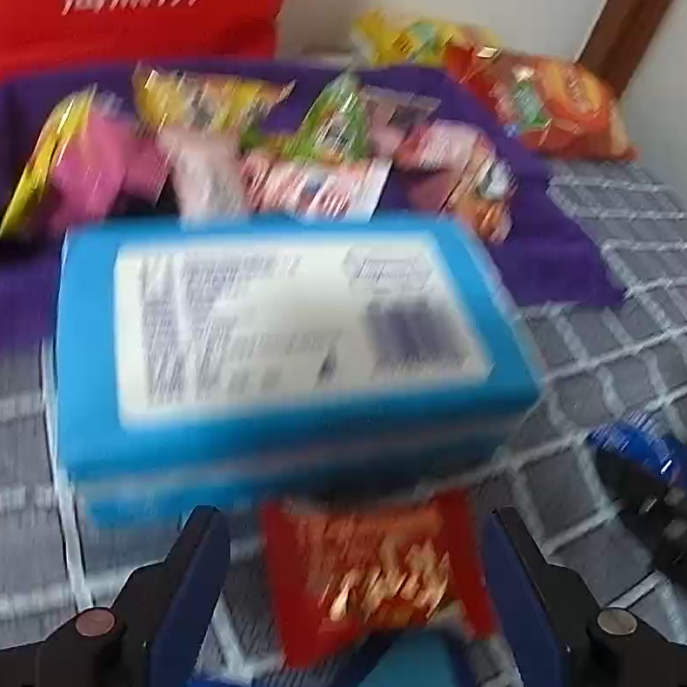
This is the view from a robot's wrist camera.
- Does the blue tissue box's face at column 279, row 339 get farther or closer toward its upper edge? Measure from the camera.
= Farther.
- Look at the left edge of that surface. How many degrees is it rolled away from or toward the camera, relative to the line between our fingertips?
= Toward by 13 degrees.
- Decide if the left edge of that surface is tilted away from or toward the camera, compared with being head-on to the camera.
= Toward.
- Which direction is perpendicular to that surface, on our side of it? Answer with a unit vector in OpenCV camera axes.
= (0.23, -0.57, -0.79)
